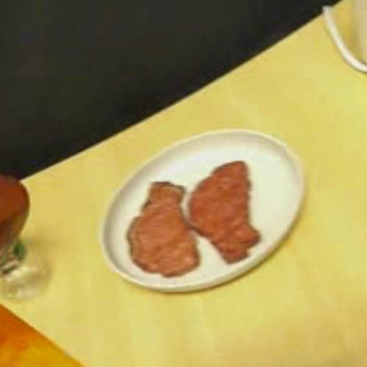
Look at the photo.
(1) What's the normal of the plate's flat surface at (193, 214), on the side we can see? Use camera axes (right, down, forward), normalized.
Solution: (-0.29, -0.59, -0.75)
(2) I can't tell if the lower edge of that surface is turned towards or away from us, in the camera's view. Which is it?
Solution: towards us
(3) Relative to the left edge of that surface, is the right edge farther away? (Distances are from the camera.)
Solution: no
